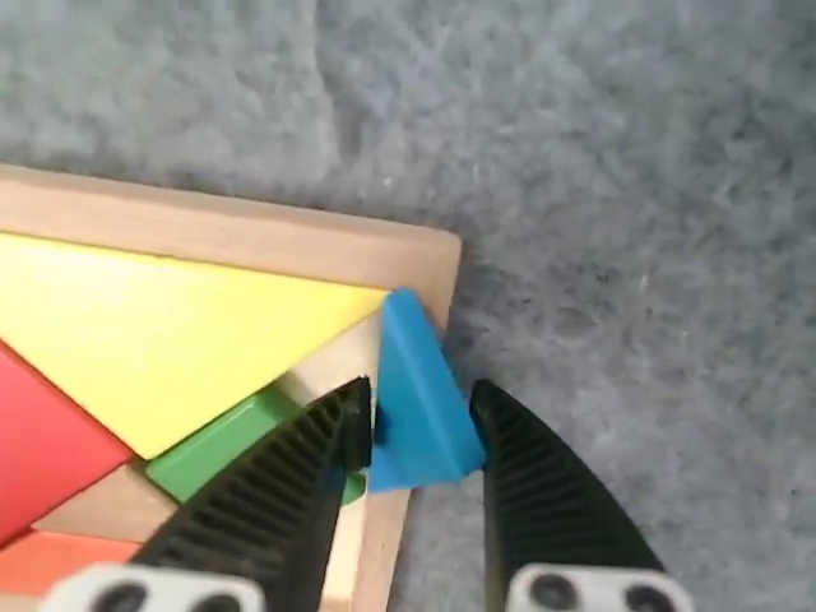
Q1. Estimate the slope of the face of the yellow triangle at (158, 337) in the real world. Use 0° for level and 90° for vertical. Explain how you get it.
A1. Normal (right, down, forward): x=0.00, y=0.44, z=-0.90
Up: x=-0.04, y=0.46, z=-0.88
Result: 3°.

